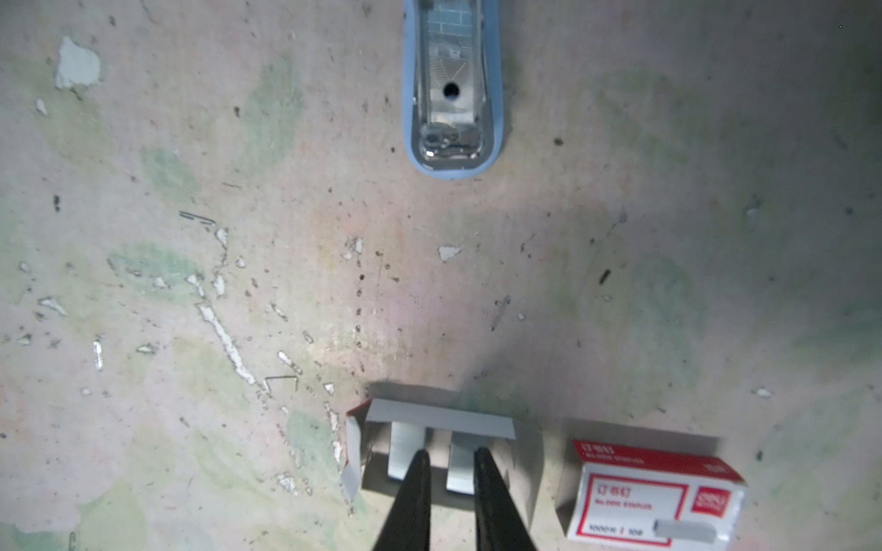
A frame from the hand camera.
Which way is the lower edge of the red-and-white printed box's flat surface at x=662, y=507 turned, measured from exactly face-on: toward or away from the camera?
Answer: away from the camera
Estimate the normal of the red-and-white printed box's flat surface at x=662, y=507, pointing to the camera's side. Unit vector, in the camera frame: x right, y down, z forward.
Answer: x=-0.07, y=0.18, z=-0.98
